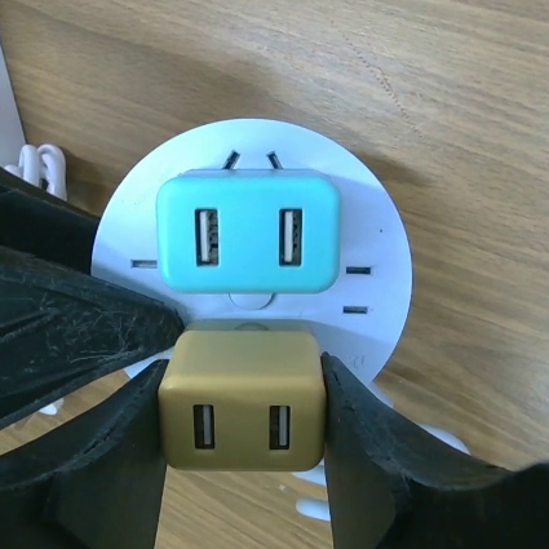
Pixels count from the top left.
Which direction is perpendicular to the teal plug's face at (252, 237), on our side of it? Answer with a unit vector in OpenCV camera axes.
(-0.03, 0.21, -0.98)
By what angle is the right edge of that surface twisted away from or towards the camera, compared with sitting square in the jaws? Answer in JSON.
{"direction": "towards", "degrees": 3}
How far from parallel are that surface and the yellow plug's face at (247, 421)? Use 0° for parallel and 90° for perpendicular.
4 deg.
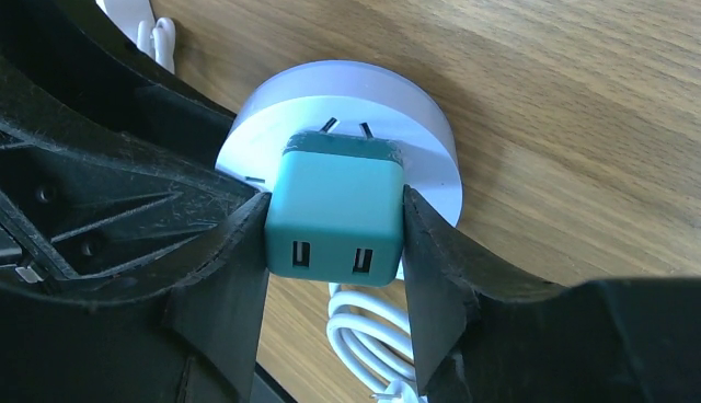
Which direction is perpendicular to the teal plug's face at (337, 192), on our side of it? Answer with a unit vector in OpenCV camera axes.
(0.09, -0.62, -0.78)
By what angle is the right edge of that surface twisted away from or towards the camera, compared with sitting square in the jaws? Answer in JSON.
{"direction": "away", "degrees": 6}
